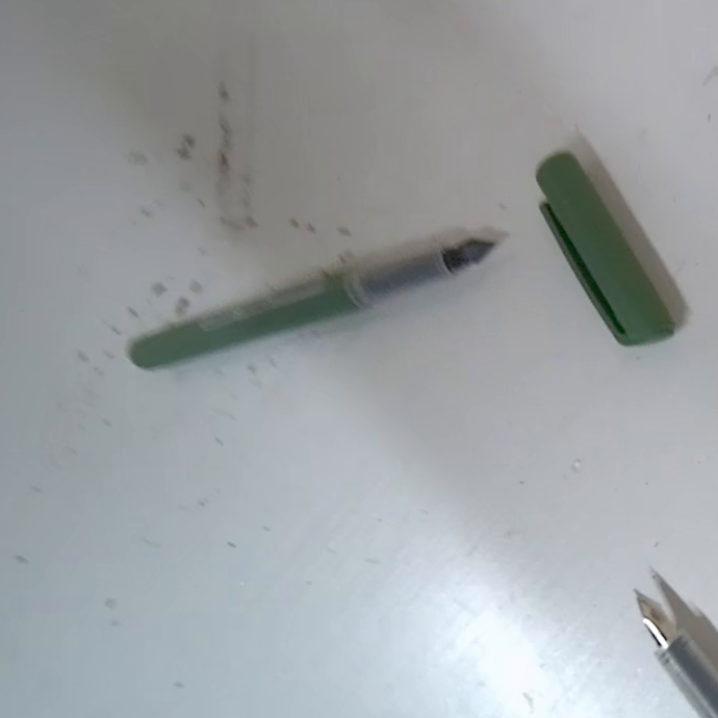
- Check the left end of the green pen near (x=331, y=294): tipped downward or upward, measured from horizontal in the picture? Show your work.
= Ends: left (x=130, y=358); right (x=494, y=242)
Result: down
